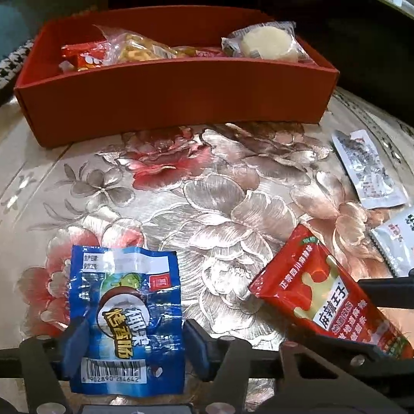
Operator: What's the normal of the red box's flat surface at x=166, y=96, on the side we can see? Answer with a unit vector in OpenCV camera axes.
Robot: x=0.24, y=0.82, z=-0.52
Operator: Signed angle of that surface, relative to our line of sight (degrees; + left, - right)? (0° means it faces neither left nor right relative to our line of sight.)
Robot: -13
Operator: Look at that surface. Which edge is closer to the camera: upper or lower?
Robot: the upper edge
